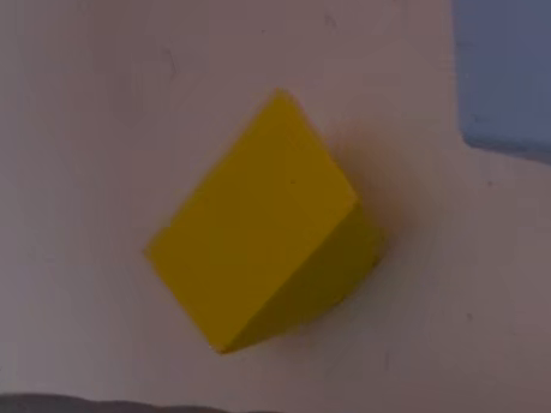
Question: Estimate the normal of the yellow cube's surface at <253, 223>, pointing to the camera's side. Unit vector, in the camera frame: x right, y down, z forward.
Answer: (-0.77, 0.02, -0.64)

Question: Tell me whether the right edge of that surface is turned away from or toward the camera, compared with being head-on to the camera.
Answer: toward

